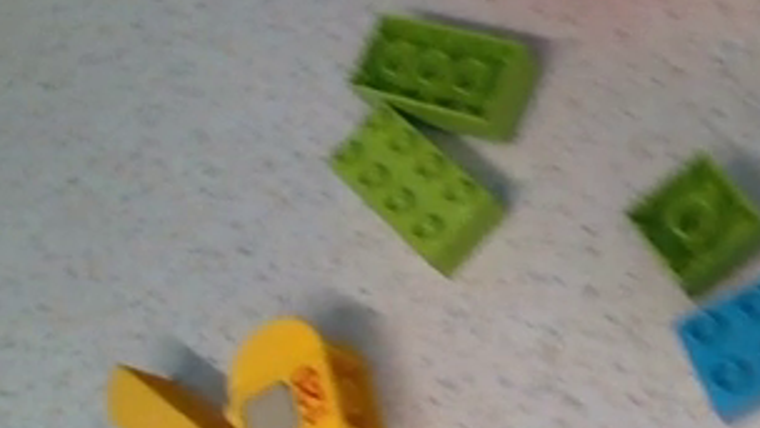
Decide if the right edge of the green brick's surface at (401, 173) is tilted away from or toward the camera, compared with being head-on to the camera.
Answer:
toward
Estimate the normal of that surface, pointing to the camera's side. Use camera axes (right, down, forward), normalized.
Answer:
x=-0.48, y=-0.36, z=-0.80
